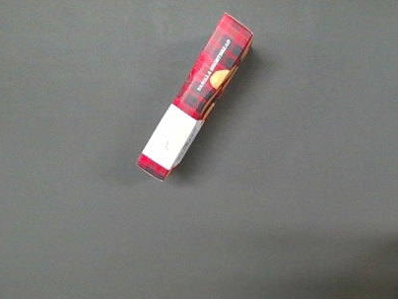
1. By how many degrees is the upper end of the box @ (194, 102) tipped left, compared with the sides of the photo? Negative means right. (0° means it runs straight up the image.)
-32
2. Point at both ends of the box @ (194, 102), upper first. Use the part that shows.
(243, 25) and (149, 173)
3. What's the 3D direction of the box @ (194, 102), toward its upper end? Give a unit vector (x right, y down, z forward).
(0.56, -0.82, -0.11)
